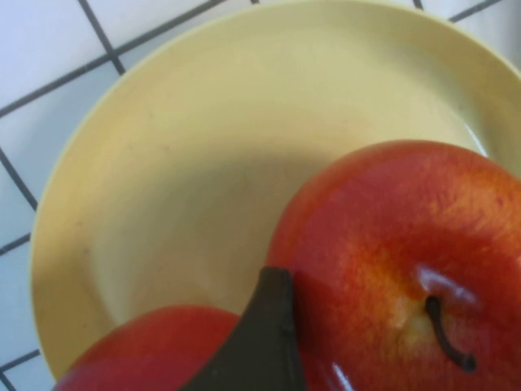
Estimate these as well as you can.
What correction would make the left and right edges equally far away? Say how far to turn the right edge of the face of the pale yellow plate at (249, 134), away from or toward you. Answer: Turn it 3° toward me.
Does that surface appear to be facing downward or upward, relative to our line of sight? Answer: Down.
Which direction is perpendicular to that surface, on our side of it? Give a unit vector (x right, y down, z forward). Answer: (0.08, 0.29, -0.95)
